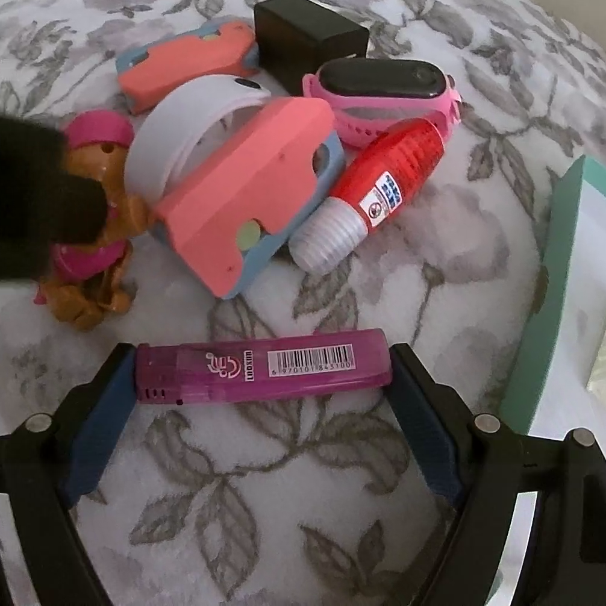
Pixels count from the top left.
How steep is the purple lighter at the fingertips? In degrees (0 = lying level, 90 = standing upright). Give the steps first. Ends: right x=389, y=356; left x=134, y=375
Axis, left to right (right, down, forward): x=0.99, y=-0.08, z=0.13
Up: x=0.07, y=-0.27, z=-0.96
Result: 1 degree.
